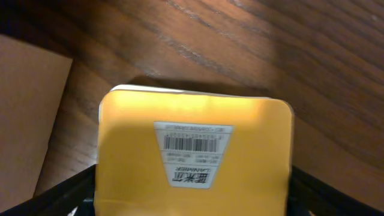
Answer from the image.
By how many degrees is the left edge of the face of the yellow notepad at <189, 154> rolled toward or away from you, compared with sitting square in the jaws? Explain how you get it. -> Normal (right, down, forward): x=0.03, y=0.03, z=-1.00
Line between the fingertips: x=1.00, y=0.01, z=0.00
Result: toward me by 1 degree
